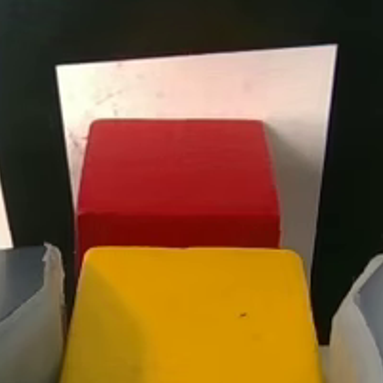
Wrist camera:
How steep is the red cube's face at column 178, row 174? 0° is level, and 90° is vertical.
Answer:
90°
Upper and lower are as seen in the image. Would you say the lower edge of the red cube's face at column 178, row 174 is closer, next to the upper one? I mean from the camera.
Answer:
yep
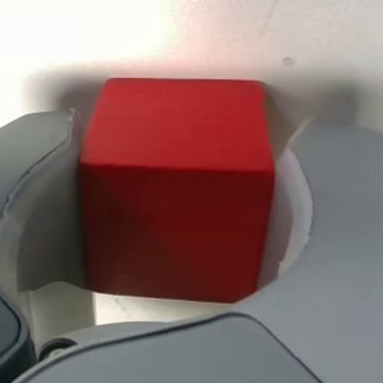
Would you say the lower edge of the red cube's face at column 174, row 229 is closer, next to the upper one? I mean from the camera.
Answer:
nope
